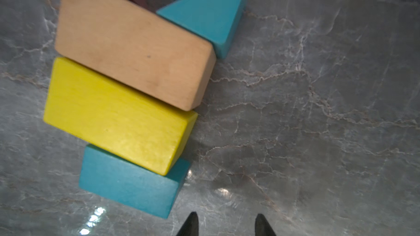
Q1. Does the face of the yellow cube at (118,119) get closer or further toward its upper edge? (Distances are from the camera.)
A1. Closer.

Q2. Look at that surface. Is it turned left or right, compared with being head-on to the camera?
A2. Left.

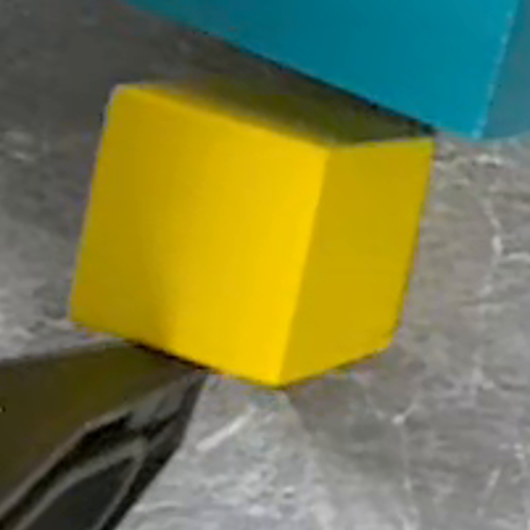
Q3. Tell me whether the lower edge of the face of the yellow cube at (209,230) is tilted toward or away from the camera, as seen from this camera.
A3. Away from the camera.

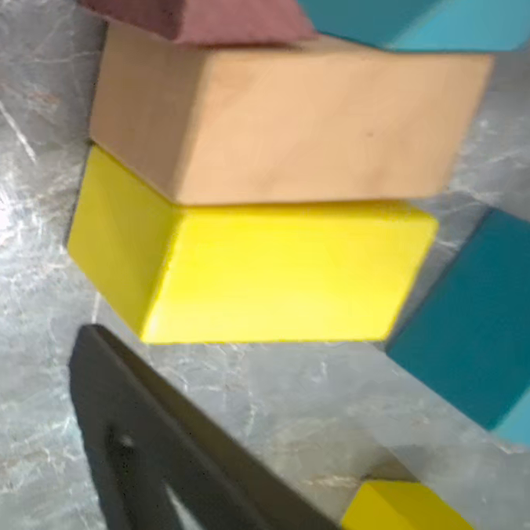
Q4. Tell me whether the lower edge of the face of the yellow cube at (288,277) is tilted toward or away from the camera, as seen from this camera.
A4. Away from the camera.

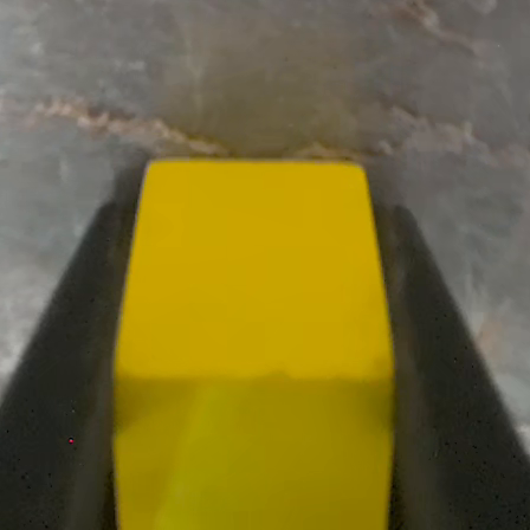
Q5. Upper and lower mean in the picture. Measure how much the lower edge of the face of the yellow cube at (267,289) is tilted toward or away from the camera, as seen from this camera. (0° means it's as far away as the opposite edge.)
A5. Toward the camera by 36 deg.

